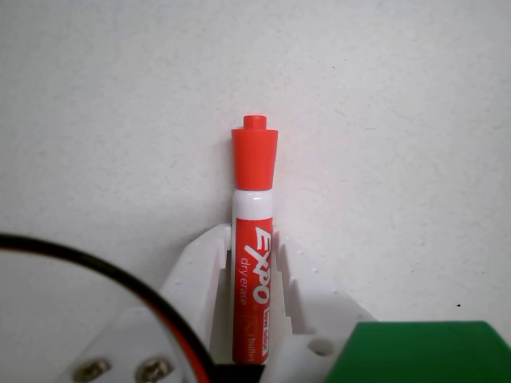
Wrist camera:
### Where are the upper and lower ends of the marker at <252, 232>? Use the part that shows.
<254, 115> and <250, 363>

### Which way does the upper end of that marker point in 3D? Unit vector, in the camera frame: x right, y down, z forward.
(0.02, -0.99, -0.17)

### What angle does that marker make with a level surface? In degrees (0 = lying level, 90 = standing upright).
1 degree

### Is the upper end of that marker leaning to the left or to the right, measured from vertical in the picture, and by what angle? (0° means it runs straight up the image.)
1 degree right

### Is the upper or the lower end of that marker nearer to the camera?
Upper

